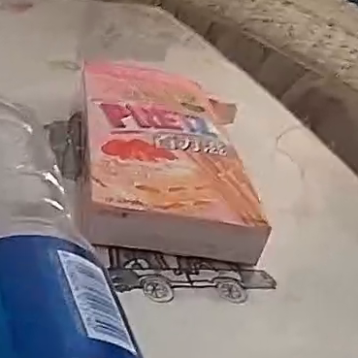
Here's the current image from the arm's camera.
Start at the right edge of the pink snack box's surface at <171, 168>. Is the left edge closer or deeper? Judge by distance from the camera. closer
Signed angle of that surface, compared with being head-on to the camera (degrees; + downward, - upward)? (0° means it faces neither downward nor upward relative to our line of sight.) -60
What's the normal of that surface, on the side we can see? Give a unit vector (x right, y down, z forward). x=0.25, y=-0.84, z=-0.49
